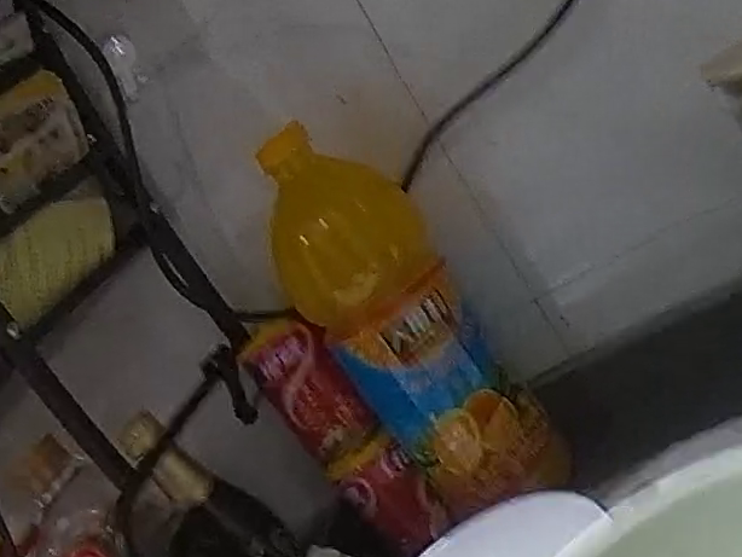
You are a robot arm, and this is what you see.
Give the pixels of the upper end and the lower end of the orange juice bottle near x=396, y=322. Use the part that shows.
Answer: x=277, y=131 and x=529, y=511
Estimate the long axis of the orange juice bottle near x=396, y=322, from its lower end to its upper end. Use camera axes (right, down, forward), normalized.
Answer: [-0.58, -0.81, -0.05]
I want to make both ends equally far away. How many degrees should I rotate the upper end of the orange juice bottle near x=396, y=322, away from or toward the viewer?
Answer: turn it away from the viewer by 6°
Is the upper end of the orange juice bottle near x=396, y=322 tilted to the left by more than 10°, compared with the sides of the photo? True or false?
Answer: true
